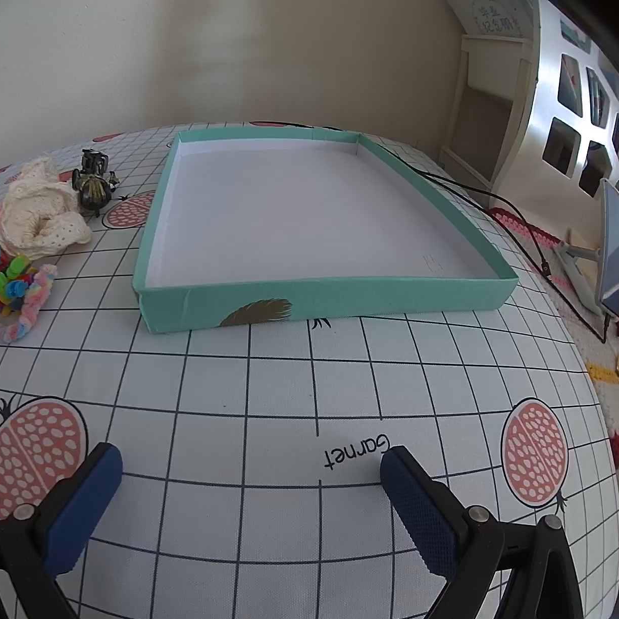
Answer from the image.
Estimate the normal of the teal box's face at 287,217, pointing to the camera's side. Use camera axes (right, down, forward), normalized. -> x=0.15, y=-0.68, z=-0.72
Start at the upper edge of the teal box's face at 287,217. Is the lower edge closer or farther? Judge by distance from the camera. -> closer
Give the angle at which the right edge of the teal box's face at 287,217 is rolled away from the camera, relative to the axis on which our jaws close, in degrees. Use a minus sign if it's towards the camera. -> 0
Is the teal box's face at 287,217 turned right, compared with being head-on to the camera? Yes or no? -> yes
